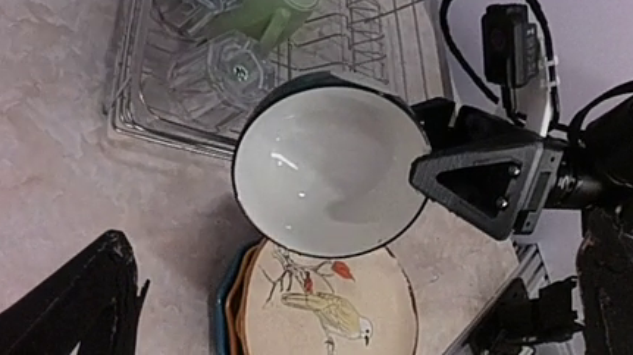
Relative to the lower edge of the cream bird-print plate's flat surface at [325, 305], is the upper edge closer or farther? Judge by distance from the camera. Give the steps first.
Normal (right, down, forward): x=0.61, y=-0.32, z=-0.73
Result: farther
